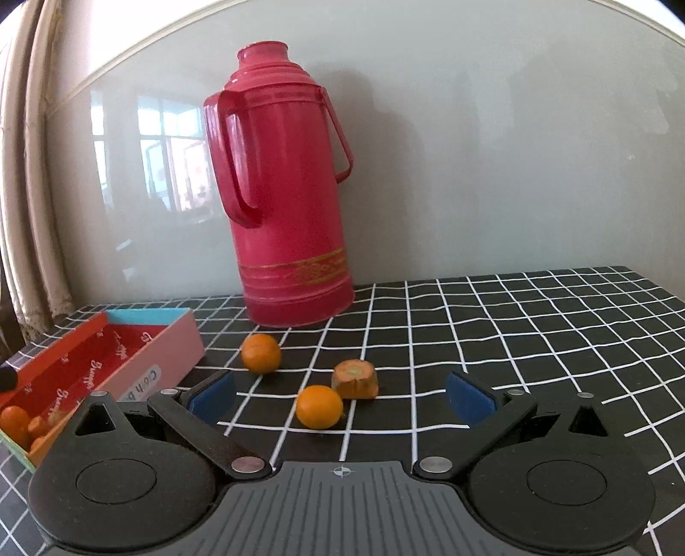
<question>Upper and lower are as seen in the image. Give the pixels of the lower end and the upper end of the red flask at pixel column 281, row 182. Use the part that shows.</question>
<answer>column 304, row 324 and column 264, row 41</answer>
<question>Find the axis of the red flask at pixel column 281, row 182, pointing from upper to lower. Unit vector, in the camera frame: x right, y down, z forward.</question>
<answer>x=0.11, y=0.94, z=0.32</answer>
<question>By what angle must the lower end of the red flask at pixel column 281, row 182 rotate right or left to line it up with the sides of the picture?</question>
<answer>turn it left by 8°</answer>
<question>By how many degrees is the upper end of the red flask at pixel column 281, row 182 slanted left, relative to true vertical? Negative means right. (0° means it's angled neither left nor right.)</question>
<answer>-1</answer>
